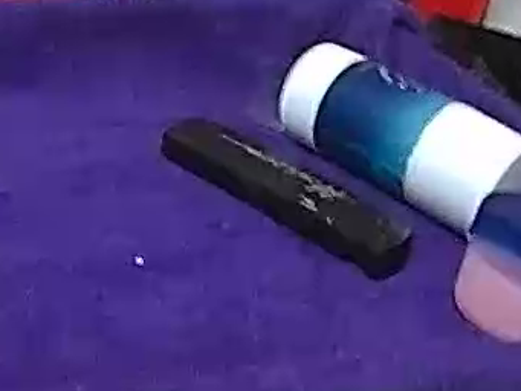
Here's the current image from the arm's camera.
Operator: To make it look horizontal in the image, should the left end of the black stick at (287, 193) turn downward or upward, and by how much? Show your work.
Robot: Ends: left (165, 130); right (406, 261)
Result: turn it downward by 29°
